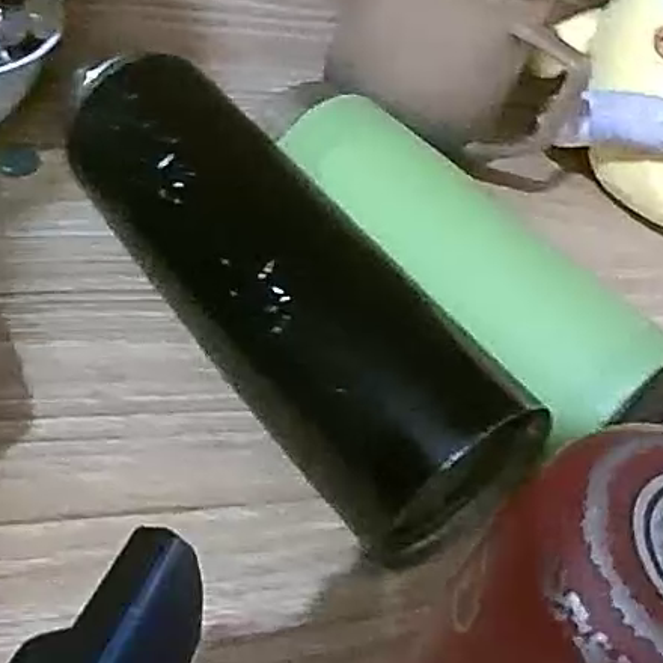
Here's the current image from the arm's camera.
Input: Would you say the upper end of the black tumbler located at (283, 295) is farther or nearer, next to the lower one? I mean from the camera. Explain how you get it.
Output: Ends: upper (100, 64); lower (476, 520)
Axis, lower to upper (right, down, forward): x=-0.56, y=-0.66, z=0.49
Result: Farther
